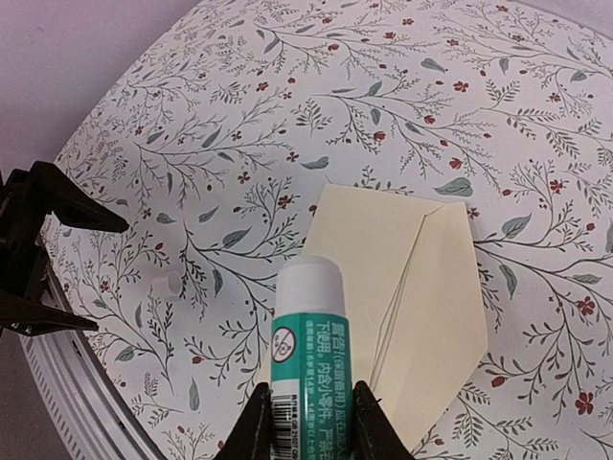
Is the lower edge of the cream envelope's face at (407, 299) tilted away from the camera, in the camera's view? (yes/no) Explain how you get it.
Normal (right, down, forward): x=-0.30, y=-0.38, z=-0.88
Result: no
